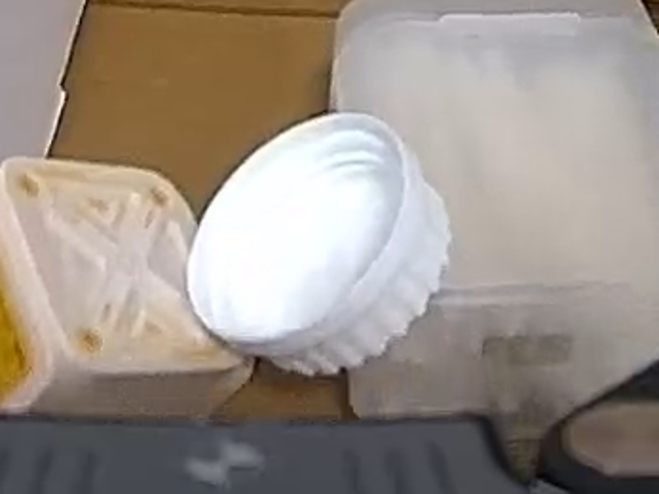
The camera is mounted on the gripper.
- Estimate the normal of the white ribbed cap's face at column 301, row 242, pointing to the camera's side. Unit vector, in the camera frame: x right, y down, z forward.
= x=-0.48, y=-0.45, z=-0.75
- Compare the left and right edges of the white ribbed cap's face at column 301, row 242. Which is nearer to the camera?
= Right.
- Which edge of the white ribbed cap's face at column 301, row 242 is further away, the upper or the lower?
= Upper.
